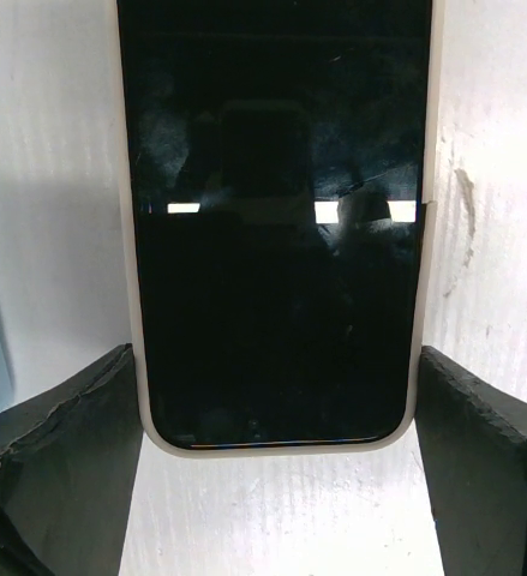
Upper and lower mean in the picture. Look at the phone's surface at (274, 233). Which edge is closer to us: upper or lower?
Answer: The upper edge
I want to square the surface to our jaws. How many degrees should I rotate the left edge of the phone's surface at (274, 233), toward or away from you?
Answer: Turn it 2° away from me
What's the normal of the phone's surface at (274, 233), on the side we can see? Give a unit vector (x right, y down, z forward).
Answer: (-0.01, 0.28, -0.96)
